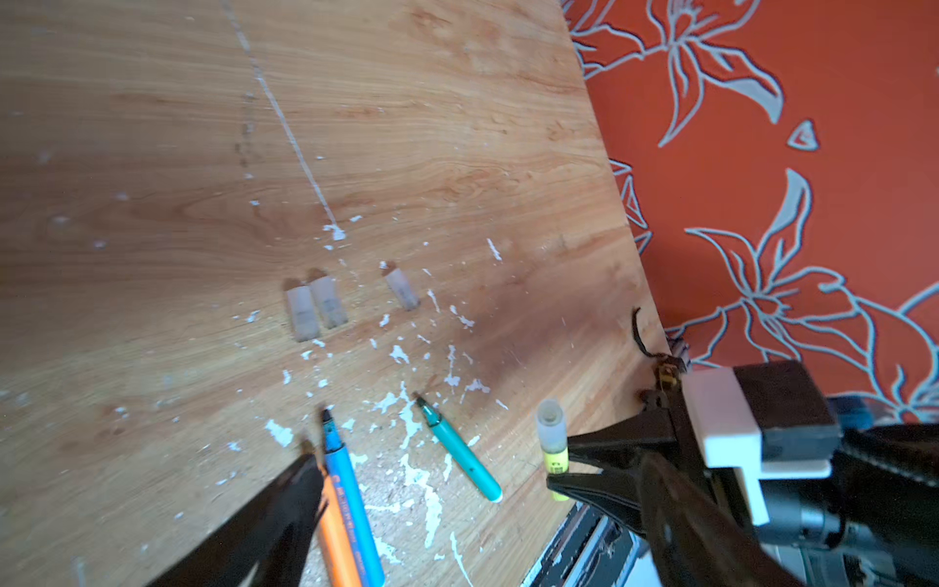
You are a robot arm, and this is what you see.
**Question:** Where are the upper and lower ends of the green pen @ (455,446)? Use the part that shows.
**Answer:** (415,396) and (500,501)

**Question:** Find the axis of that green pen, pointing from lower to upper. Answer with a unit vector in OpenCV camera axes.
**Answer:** x=-0.57, y=-0.78, z=-0.25

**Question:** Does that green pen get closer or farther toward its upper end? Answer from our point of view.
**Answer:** Closer

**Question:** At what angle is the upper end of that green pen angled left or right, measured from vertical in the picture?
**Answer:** 39° left

